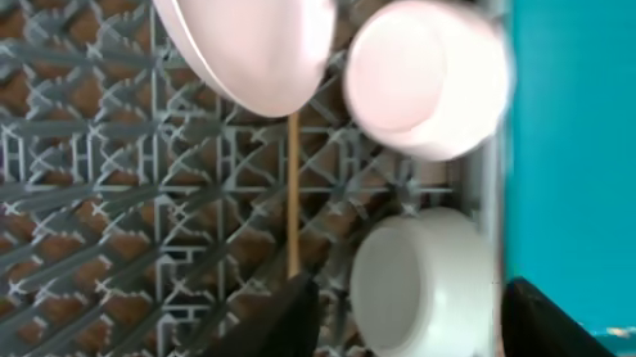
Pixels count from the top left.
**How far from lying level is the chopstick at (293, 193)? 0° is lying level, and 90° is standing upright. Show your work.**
Ends: upper (293, 112); lower (292, 277)
Axis, lower to upper (right, down, forward): [0.01, -0.98, -0.21]
Up: [-0.09, 0.15, -0.98]
Result: 3°

